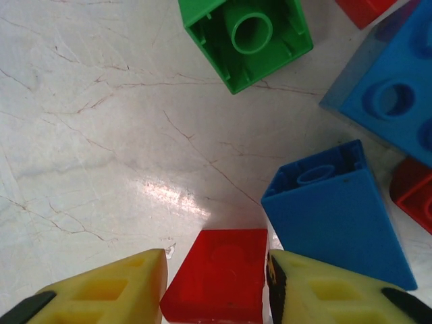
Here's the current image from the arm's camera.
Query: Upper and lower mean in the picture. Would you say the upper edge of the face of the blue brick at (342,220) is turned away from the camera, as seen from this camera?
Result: nope
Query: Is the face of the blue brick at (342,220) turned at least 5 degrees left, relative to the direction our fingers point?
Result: yep
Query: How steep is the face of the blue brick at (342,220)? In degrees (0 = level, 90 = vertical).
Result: 1 degree
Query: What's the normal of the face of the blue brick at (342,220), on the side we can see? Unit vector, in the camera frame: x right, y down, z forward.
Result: [-0.23, 0.25, -0.94]
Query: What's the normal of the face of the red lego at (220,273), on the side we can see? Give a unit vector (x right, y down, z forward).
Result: [-0.12, -0.96, -0.24]
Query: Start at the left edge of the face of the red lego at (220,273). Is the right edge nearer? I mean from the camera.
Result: yep
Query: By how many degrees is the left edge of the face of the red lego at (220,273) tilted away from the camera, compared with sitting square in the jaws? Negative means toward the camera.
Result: 6
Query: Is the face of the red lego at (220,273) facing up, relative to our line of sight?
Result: yep
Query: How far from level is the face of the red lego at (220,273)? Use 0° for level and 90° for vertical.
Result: 88 degrees
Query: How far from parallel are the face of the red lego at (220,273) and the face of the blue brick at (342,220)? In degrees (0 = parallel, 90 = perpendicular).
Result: 89 degrees
